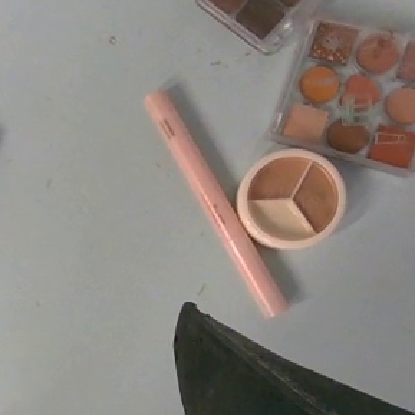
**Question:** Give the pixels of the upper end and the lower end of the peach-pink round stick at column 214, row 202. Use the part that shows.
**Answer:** column 151, row 93 and column 278, row 314

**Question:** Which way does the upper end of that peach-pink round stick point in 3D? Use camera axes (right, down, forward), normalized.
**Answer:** [-0.48, -0.87, 0.07]

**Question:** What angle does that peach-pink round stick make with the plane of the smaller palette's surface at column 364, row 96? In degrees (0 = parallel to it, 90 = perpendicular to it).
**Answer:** 1°

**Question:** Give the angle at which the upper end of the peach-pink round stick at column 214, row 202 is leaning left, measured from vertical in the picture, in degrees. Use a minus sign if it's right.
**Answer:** 30

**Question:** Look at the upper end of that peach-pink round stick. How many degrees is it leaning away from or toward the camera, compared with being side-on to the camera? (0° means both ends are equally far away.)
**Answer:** 4° away from the camera

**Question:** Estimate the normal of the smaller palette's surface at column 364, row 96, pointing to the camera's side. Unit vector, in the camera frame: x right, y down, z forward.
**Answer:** [0.07, -0.13, -0.99]

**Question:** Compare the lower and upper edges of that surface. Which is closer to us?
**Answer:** The lower edge

